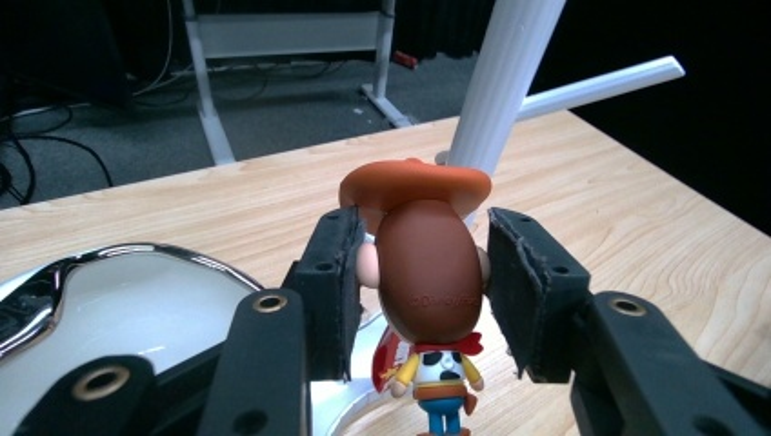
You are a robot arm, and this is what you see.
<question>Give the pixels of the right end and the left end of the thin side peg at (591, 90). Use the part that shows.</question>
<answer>(683, 65) and (515, 111)</answer>
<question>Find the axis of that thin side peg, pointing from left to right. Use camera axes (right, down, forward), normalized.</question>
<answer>[0.86, -0.15, -0.49]</answer>
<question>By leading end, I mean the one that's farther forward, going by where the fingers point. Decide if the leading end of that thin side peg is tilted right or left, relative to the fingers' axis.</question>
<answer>left</answer>
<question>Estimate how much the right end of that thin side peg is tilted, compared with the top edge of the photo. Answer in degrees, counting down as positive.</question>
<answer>-15</answer>
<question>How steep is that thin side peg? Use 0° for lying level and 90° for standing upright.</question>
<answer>34°</answer>
